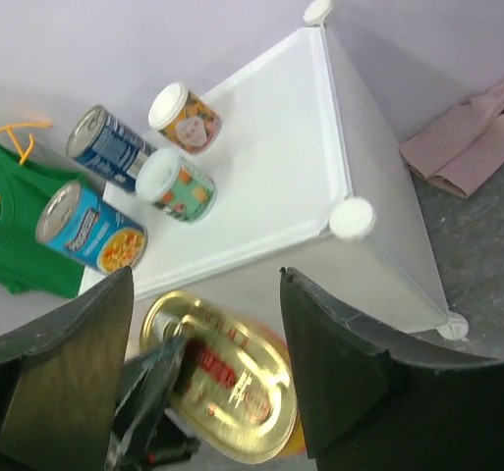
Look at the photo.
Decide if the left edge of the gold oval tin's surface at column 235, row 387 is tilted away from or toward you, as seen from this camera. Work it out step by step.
Normal (right, down, forward): [-0.59, -0.31, -0.75]
Result: Away

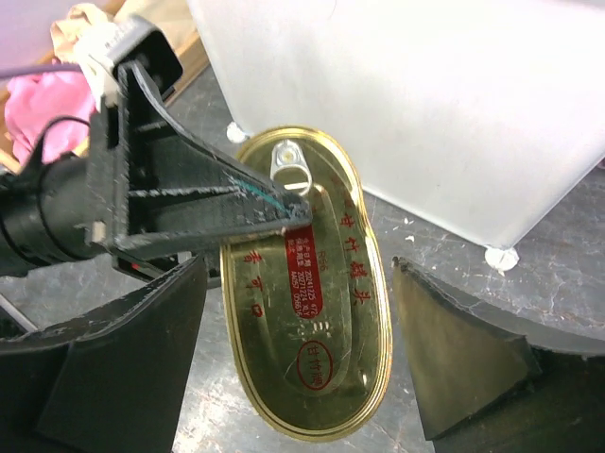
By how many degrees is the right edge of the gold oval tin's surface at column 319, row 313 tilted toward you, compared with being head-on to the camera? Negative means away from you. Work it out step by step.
Normal (right, down, forward): [-0.08, -0.36, -0.93]
Result: 2

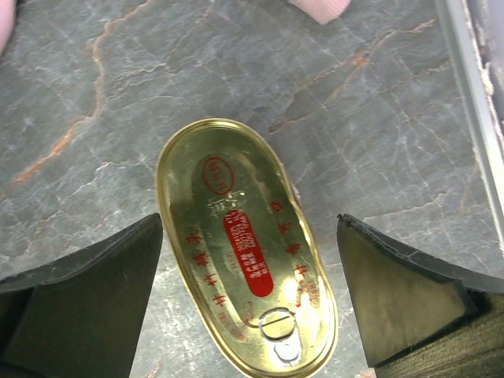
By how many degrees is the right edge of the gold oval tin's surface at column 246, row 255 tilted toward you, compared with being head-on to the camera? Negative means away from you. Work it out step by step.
Normal (right, down, forward): [-0.05, 0.10, -0.99]
Result: 4

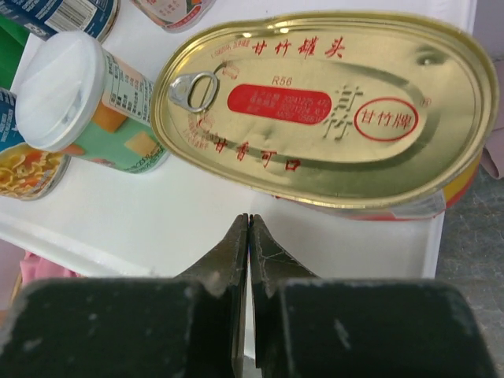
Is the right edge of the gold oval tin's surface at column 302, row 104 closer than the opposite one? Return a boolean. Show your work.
Normal (right, down, forward): [-0.47, -0.25, -0.84]
Result: True

